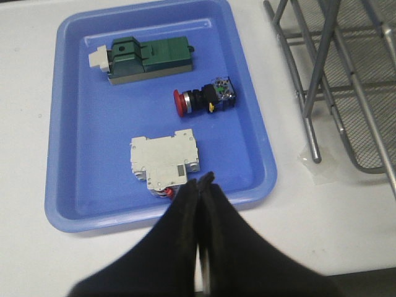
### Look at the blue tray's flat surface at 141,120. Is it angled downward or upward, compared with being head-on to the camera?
upward

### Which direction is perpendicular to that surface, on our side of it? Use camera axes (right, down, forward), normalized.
x=-0.04, y=-0.38, z=-0.92

